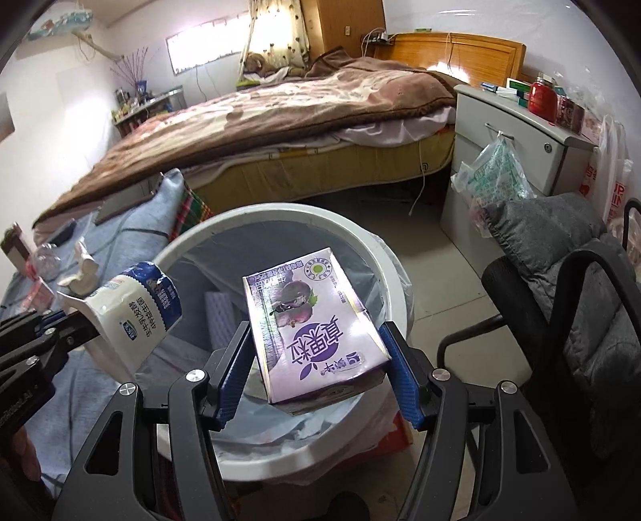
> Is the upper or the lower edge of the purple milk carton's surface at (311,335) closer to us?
Lower
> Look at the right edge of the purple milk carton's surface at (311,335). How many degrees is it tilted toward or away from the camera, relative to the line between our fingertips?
7 degrees toward
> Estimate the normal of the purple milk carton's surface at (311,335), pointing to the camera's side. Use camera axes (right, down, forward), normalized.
x=-0.10, y=-0.69, z=-0.72
